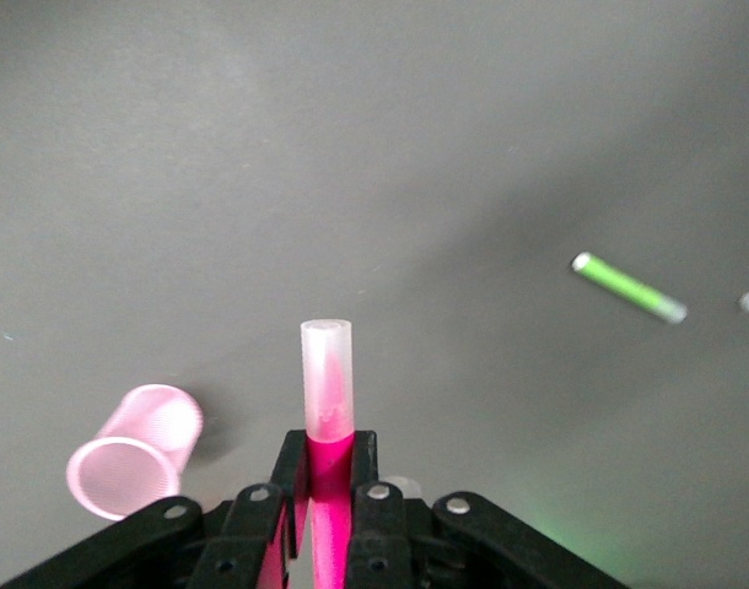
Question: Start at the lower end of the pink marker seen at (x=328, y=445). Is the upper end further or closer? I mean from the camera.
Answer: closer

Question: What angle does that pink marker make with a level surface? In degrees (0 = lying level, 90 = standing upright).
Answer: 10°

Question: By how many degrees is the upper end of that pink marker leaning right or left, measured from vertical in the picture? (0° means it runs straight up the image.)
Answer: 1° left

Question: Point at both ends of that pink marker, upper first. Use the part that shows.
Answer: (x=326, y=320) and (x=331, y=588)

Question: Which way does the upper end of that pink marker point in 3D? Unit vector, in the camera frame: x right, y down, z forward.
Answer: [0.00, -0.99, -0.15]

